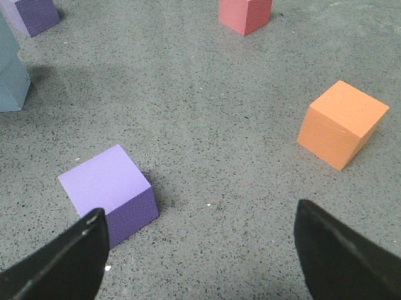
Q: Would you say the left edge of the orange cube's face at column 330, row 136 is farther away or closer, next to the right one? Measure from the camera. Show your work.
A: Normal (right, down, forward): (-0.73, 0.56, -0.40)
Result: Farther away.
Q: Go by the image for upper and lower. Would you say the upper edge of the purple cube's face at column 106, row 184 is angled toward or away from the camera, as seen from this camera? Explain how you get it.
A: Normal (right, down, forward): (0.00, -0.59, -0.81)
Result: Away from the camera.
